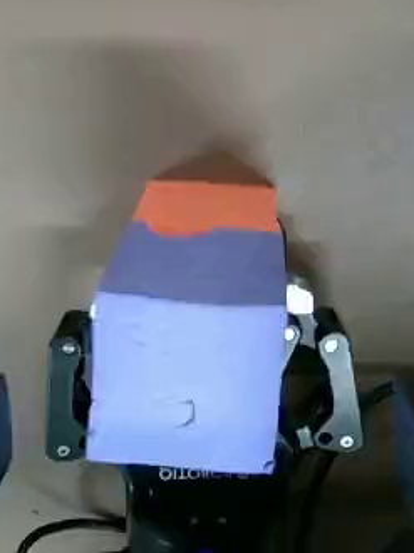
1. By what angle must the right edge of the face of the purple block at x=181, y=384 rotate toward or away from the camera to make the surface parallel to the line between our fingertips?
Turn it away from the camera by 1 degree.
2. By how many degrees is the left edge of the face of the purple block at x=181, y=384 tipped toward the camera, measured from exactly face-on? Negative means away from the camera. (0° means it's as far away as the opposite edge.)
-7
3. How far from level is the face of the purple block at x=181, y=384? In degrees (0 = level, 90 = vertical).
4 degrees.
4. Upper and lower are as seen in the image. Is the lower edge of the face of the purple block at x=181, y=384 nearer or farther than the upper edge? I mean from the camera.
Farther.
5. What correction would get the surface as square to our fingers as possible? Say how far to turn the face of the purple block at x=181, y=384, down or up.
Turn it up by 6 degrees.
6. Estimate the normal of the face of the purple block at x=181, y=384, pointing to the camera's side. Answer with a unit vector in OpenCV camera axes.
[-0.07, 0.40, -0.92]
